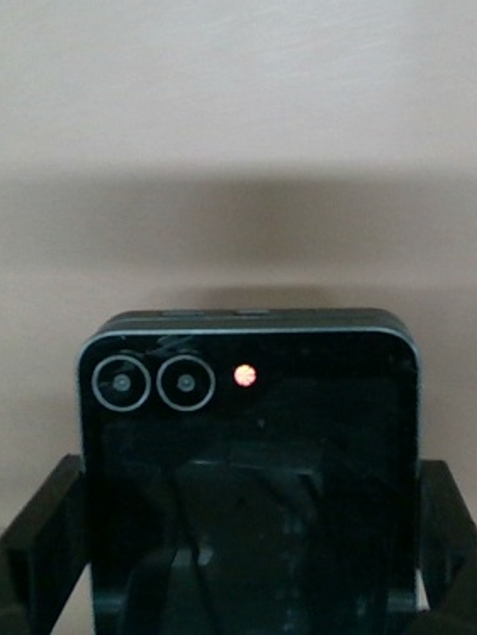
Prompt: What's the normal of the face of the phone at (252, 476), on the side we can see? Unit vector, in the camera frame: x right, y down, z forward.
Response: (-0.09, 0.23, -0.97)

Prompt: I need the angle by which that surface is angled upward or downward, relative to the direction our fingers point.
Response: down by 1 degree

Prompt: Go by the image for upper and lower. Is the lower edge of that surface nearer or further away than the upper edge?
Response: further away

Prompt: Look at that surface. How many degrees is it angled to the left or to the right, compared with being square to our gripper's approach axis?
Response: 0 degrees

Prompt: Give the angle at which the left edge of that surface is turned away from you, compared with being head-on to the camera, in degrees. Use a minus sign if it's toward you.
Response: 4

